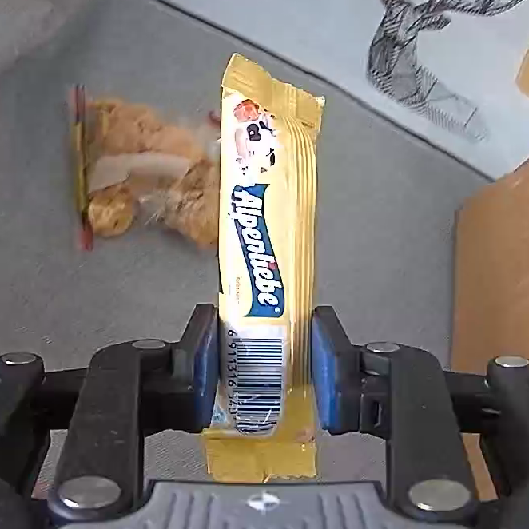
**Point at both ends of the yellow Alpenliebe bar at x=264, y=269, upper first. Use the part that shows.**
x=266, y=54 and x=262, y=482

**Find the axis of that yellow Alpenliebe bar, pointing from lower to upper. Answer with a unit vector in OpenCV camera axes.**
x=0.01, y=-0.97, z=0.23

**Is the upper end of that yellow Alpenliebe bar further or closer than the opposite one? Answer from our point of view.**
Further.

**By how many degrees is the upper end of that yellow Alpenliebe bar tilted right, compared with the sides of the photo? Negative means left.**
1

